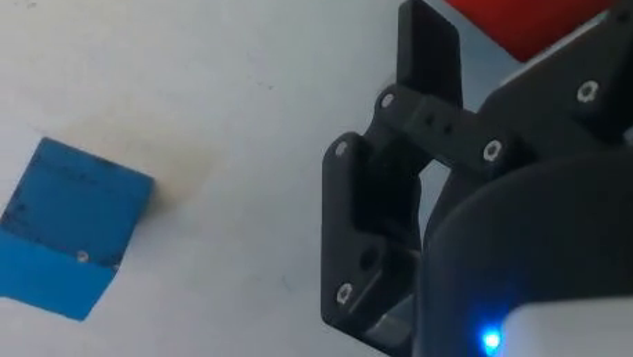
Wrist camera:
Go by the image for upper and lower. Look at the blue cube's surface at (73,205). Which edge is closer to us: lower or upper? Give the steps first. Normal (right, down, forward): x=0.43, y=-0.52, z=-0.74
Result: The lower edge.
